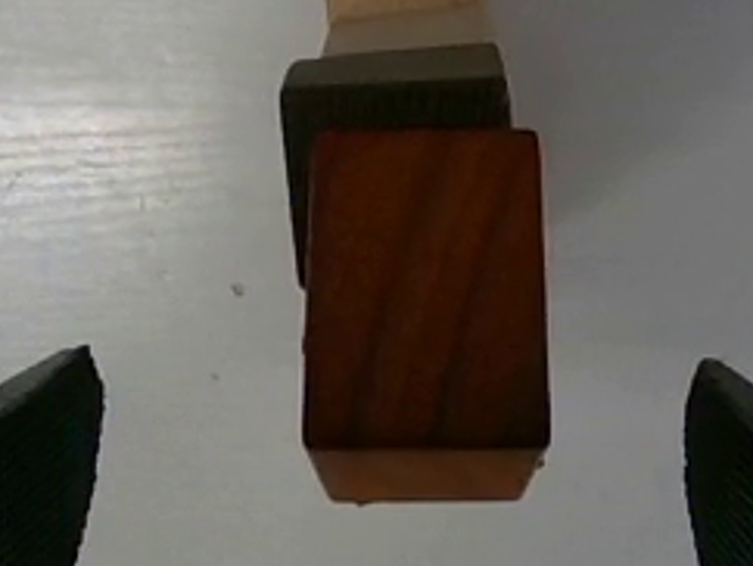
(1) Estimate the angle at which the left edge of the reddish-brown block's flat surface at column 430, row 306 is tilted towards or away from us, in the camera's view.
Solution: 0°
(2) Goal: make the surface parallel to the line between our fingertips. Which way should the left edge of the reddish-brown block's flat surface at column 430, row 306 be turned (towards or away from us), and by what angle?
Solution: turn it away from us by 1°
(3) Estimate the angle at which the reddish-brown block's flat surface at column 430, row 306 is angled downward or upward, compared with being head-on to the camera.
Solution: up by 5°
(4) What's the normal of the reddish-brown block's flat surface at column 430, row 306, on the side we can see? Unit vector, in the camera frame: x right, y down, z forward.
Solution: [-0.04, -0.10, -0.99]
